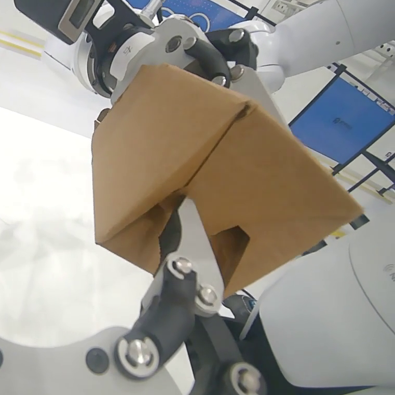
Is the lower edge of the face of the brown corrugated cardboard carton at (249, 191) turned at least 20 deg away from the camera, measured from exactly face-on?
Yep
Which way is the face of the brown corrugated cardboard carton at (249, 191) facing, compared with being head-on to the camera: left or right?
Right
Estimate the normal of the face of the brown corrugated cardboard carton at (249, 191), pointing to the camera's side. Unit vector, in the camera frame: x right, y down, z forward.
x=0.20, y=0.64, z=-0.75
